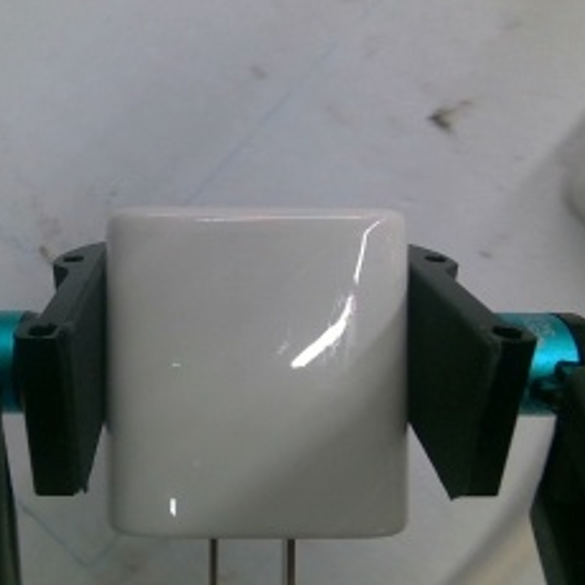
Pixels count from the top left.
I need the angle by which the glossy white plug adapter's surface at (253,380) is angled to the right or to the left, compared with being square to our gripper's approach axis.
Left by 2 degrees.
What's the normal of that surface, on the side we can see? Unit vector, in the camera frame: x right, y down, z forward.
x=0.14, y=-0.02, z=-0.99
